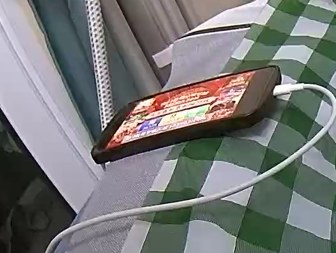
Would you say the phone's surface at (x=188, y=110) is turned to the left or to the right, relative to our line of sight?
left
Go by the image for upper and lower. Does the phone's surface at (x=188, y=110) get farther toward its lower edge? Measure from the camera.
no
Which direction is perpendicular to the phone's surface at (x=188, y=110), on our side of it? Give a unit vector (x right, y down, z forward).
(-0.42, -0.80, -0.42)
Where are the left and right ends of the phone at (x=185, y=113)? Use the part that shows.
(x=90, y=147) and (x=283, y=87)
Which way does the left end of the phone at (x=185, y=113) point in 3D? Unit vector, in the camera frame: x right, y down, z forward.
(-0.87, 0.22, 0.45)
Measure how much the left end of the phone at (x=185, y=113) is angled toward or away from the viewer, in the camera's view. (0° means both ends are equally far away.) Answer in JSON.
{"direction": "away", "degrees": 25}
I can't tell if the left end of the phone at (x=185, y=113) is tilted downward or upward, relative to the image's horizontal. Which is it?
down
